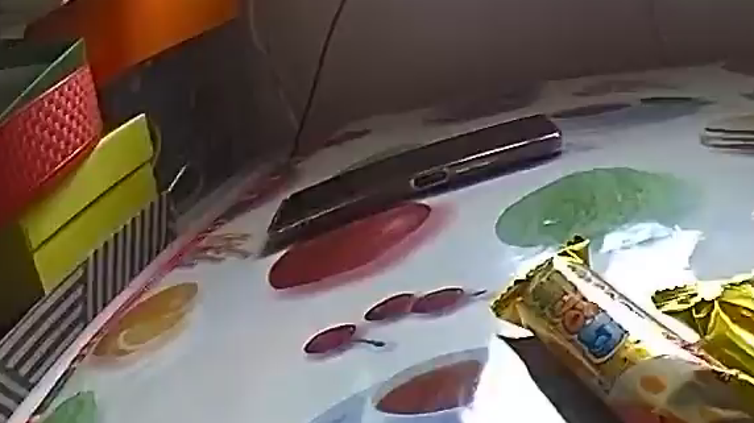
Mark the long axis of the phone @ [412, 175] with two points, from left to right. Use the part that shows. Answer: [268, 229] and [561, 134]
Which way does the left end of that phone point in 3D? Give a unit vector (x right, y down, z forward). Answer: x=-0.96, y=0.27, z=0.11
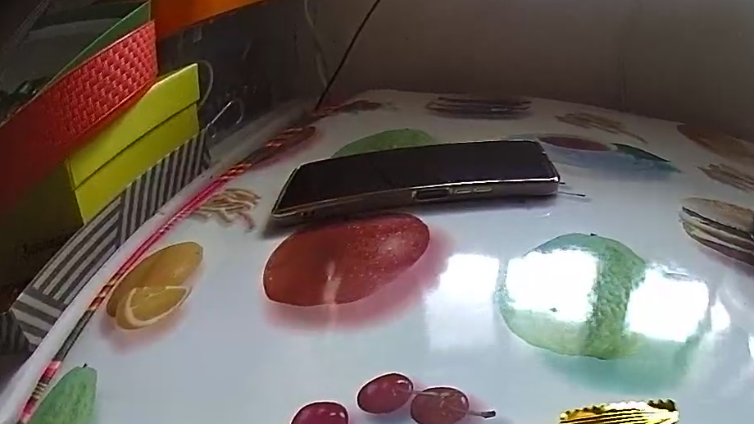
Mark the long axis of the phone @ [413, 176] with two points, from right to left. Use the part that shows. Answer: [562, 169] and [267, 203]
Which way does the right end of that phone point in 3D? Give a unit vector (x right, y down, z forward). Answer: x=0.99, y=-0.09, z=-0.10
